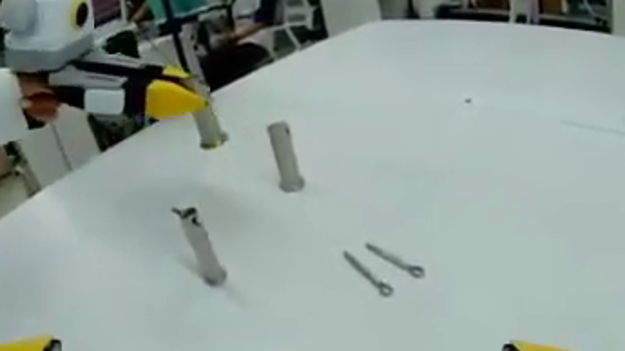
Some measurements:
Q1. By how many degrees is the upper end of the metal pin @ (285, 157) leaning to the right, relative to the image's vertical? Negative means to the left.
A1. -14

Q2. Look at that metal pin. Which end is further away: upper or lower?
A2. Lower

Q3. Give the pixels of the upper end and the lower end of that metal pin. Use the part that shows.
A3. (276, 122) and (294, 191)

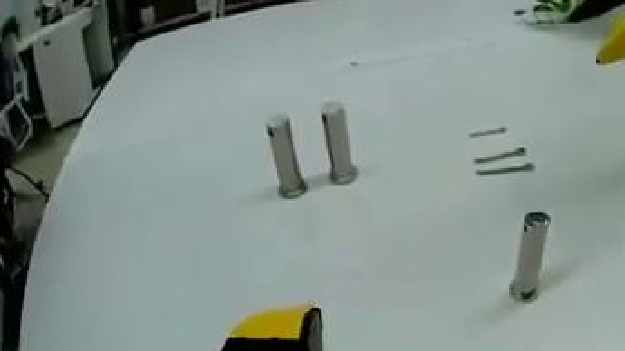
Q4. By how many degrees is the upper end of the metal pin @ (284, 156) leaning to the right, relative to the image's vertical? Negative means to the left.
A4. -12

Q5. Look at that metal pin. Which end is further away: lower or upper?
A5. Lower

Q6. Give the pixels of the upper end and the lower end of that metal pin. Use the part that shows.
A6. (276, 115) and (294, 197)

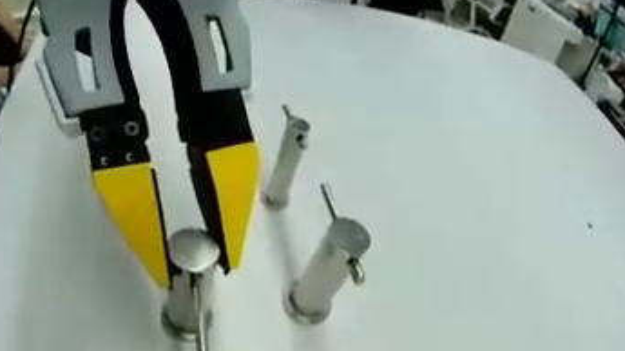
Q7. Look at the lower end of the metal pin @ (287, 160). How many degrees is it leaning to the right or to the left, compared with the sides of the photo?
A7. 18 deg left

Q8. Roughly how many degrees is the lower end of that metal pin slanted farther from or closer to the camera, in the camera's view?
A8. 41 deg farther

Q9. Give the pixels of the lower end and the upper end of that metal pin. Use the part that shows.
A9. (271, 208) and (303, 111)

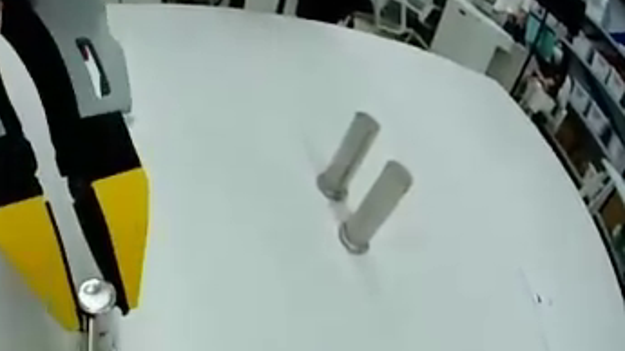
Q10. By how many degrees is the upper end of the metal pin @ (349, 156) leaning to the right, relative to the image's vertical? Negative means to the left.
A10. 29

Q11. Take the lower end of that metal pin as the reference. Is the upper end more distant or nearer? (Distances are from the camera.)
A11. Nearer

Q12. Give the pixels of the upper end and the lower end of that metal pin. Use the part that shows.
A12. (369, 117) and (326, 195)

